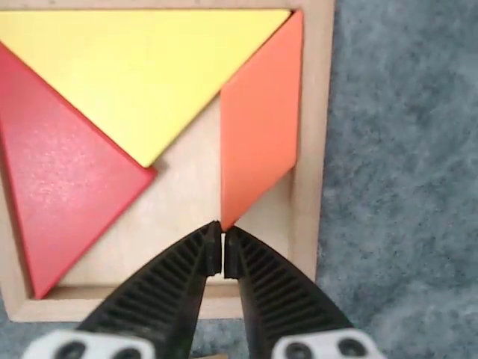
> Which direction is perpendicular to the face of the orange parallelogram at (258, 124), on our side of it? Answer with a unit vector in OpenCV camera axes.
x=0.04, y=0.26, z=-0.96
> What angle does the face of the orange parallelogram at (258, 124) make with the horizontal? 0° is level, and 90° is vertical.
1 degree
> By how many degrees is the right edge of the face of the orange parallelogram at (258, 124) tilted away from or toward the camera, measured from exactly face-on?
away by 5 degrees
